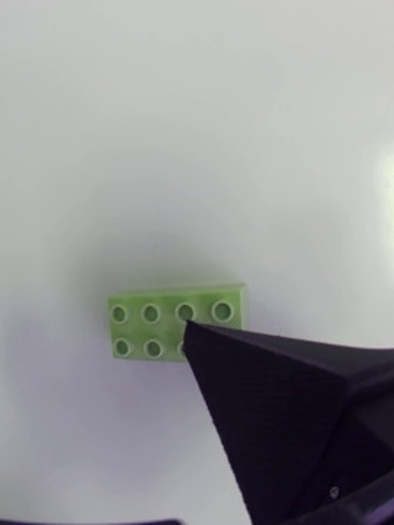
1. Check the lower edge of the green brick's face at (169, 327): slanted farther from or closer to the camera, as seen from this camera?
Farther from the camera
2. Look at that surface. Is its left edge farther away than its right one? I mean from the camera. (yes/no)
Yes
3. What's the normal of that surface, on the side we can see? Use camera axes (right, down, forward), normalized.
(-0.29, 0.09, -0.95)
